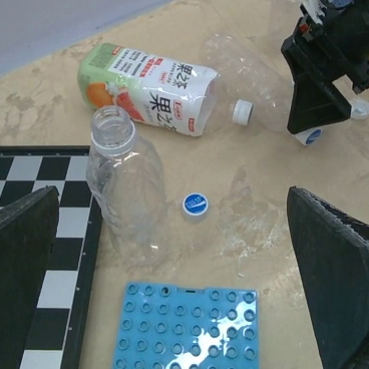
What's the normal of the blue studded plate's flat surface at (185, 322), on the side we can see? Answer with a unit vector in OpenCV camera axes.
x=-0.03, y=-0.54, z=-0.84

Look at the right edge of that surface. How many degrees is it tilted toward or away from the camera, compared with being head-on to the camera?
toward by 2 degrees

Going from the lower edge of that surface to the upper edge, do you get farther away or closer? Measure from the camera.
farther away

